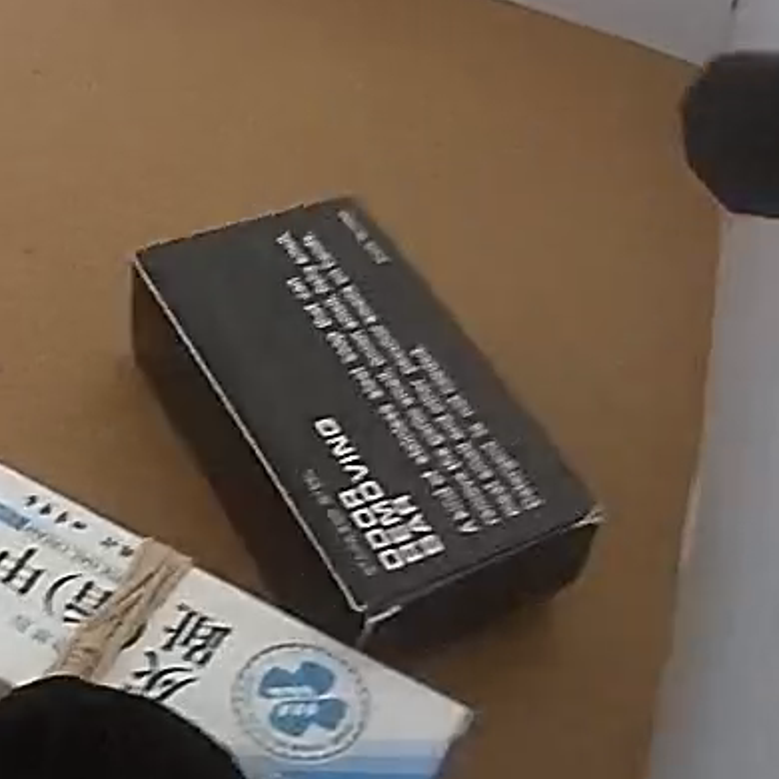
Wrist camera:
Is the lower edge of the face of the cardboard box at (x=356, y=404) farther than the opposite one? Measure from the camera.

No.

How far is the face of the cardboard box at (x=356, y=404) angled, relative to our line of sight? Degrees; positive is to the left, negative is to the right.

-10

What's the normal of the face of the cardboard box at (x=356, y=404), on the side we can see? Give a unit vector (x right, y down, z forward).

[0.16, -0.61, -0.78]

